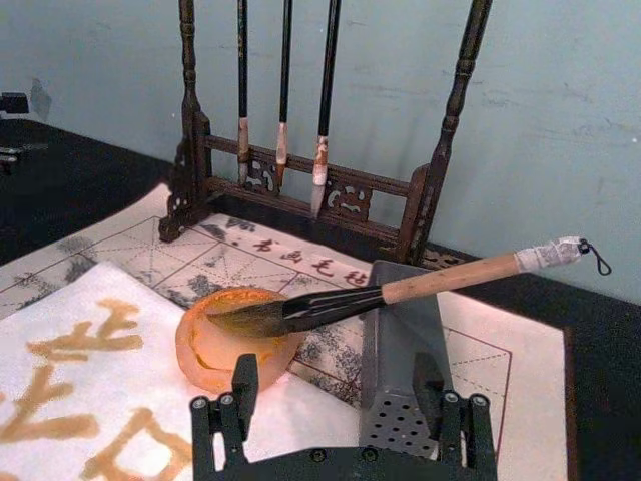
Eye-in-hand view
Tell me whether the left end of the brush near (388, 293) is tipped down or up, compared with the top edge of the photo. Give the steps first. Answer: Ends: left (211, 334); right (588, 245)
Result: down
